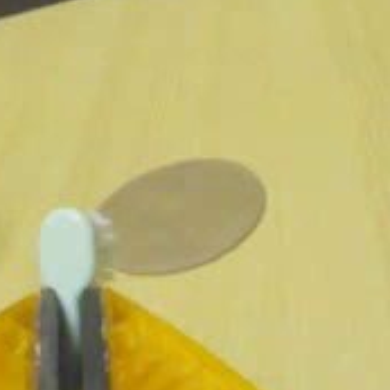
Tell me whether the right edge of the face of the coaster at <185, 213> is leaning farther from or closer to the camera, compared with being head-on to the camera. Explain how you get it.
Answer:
Normal (right, down, forward): (-0.29, -0.73, -0.61)
Result: closer
